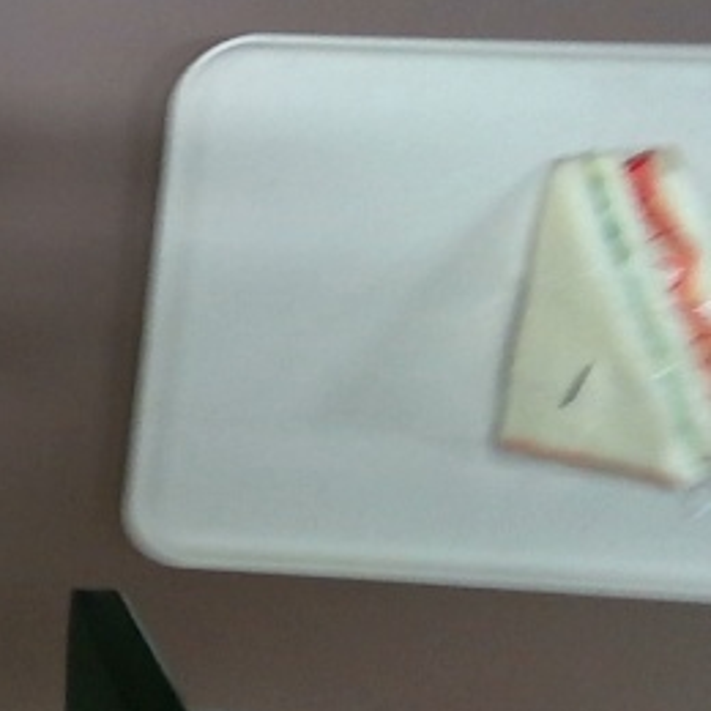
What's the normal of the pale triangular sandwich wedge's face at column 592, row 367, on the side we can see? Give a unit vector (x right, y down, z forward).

(-0.79, 0.07, -0.61)

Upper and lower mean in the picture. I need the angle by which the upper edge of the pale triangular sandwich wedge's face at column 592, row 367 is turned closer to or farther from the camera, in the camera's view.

Closer to the camera by 6 degrees.

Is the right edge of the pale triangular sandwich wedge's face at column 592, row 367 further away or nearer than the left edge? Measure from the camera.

Nearer.

